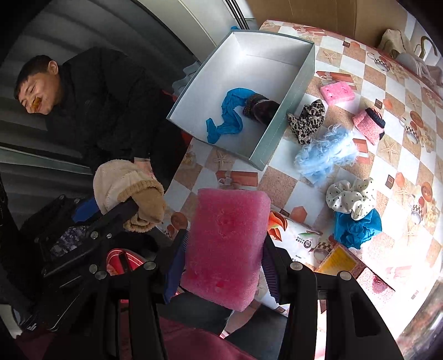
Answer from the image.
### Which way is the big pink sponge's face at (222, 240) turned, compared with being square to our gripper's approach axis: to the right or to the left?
left

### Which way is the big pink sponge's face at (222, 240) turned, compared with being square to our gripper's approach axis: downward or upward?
up

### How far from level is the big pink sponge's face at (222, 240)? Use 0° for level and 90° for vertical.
14°

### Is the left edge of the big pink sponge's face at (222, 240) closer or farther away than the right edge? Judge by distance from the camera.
farther away

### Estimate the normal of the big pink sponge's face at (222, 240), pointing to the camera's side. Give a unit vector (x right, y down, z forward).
x=-0.44, y=-0.36, z=-0.83

